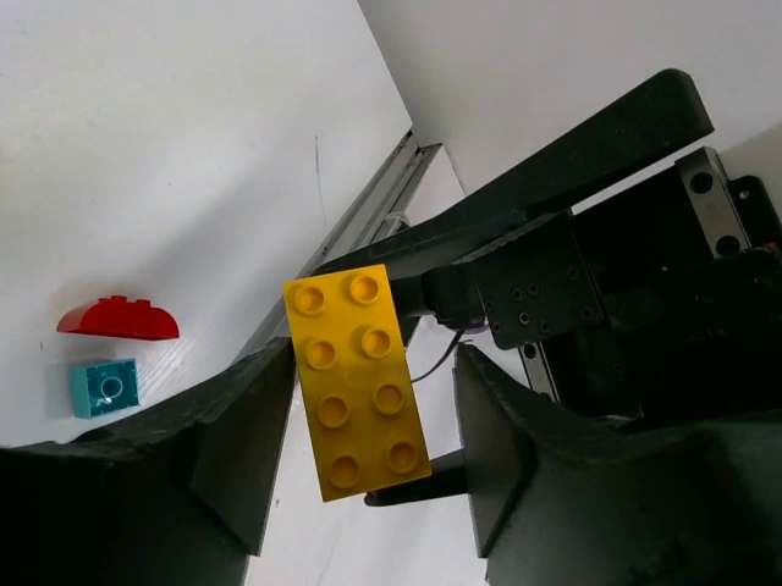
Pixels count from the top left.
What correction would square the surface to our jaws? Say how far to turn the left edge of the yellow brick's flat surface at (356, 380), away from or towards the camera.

turn it 5 deg away from the camera

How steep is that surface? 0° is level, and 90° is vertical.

51 deg

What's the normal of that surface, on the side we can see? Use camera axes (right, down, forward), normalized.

[0.08, -0.26, -0.96]

